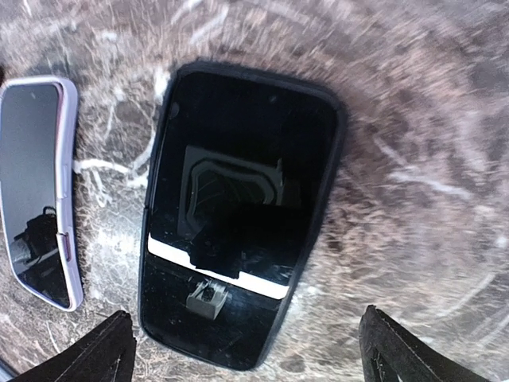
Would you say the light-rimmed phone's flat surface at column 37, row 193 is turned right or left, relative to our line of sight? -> left
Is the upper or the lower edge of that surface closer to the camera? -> upper
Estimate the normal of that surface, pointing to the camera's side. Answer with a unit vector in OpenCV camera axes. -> x=-0.16, y=0.21, z=-0.97
